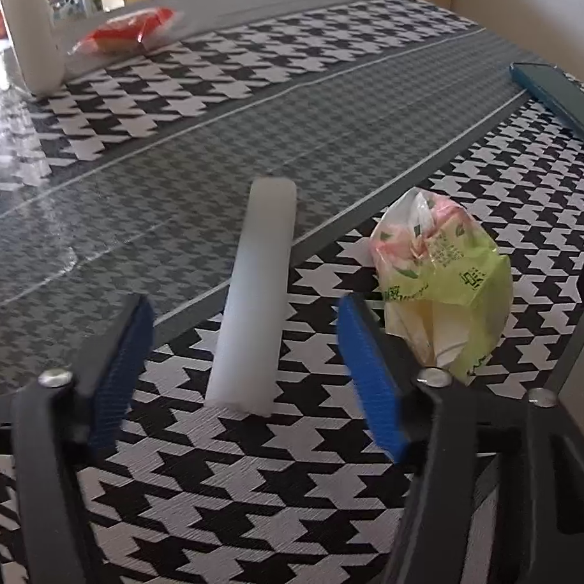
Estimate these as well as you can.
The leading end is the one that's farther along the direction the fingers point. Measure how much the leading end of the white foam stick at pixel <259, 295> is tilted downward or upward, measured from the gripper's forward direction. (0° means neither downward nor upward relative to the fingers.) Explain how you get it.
Ends: upper <278, 177>; lower <238, 411>
Axis, lower to upper (right, down, forward): x=0.09, y=-0.86, z=0.50
Fingers: x=-0.12, y=-0.48, z=0.87
Result: upward by 32°
